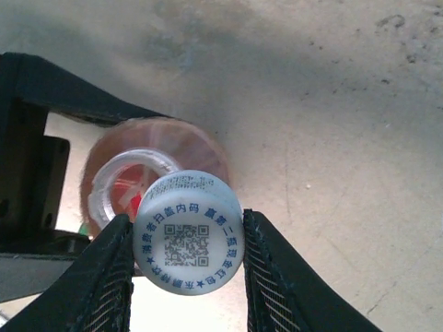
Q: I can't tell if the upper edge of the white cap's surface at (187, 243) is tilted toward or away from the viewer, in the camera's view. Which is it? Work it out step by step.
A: Normal (right, down, forward): (0.07, 0.23, -0.97)
Result: Toward.
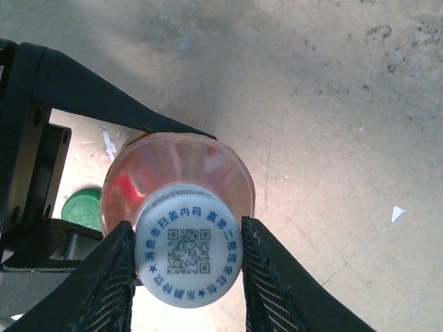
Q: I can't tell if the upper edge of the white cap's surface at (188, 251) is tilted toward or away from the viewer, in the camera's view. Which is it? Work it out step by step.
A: Normal (right, down, forward): (0.15, 0.13, -0.98)
Result: Toward.
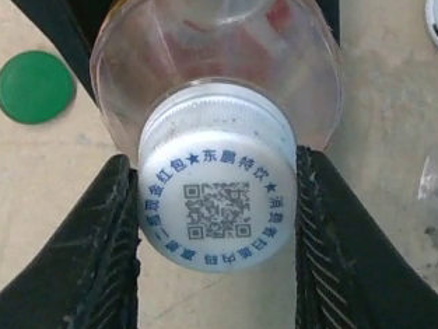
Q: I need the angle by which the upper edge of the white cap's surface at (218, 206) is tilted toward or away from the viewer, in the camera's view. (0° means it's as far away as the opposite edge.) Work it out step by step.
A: Normal (right, down, forward): (0.02, 0.55, -0.84)
Result: Toward by 37°.
